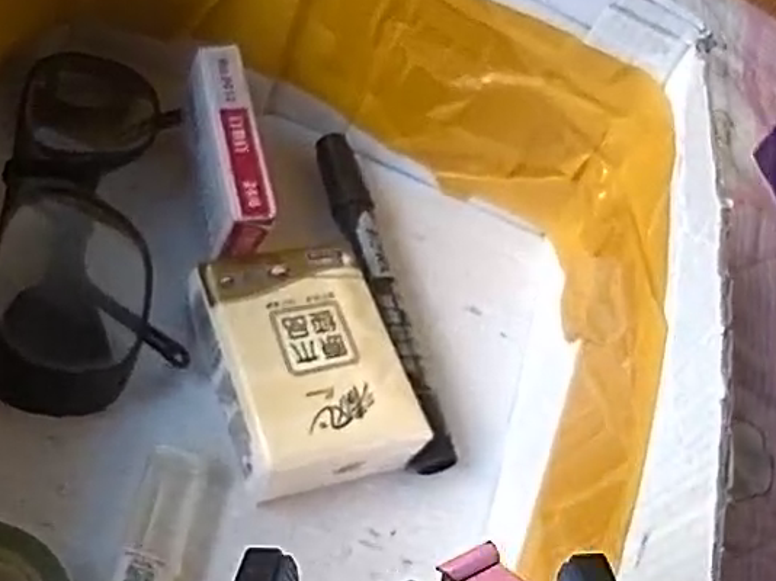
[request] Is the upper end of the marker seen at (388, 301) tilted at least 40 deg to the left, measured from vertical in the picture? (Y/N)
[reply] N
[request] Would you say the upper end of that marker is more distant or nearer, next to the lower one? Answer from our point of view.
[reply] more distant
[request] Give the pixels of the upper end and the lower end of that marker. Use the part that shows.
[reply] (323, 135) and (454, 467)
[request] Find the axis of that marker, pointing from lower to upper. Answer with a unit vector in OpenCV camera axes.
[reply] [-0.33, -0.83, 0.46]
